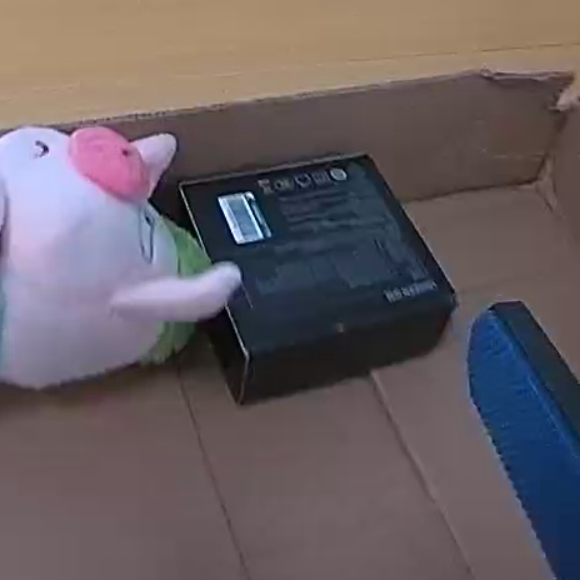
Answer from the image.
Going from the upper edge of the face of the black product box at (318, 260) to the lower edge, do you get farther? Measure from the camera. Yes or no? no
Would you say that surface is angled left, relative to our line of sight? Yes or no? no
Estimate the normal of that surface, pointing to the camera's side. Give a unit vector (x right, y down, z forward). (0.15, -0.60, -0.78)
